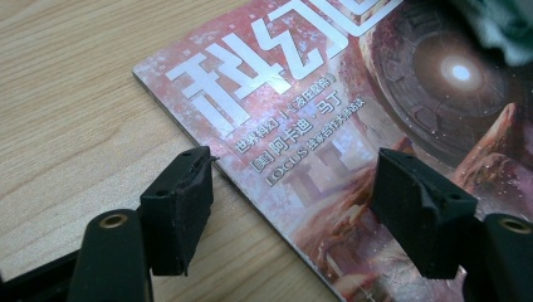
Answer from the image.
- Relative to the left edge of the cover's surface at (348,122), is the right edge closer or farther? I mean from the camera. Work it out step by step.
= Normal (right, down, forward): [0.08, -0.38, -0.92]
Result: Farther.
